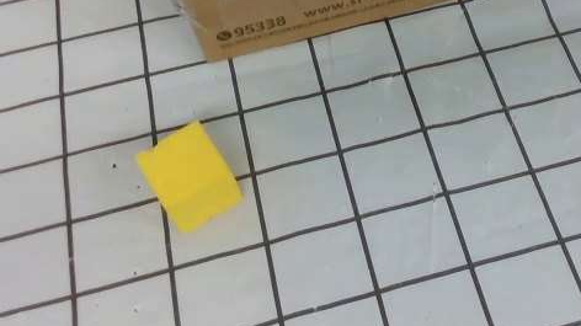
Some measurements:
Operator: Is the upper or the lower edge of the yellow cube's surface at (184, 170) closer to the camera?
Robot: Lower
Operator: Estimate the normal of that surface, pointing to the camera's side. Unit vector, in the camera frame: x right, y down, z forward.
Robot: x=-0.14, y=-0.41, z=-0.90
